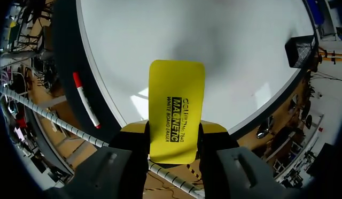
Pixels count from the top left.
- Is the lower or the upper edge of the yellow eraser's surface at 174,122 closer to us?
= upper
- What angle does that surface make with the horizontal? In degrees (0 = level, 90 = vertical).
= 9°
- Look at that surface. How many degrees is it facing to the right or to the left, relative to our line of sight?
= 2° right
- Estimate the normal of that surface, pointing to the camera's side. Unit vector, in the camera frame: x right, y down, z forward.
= x=0.00, y=0.18, z=-0.98
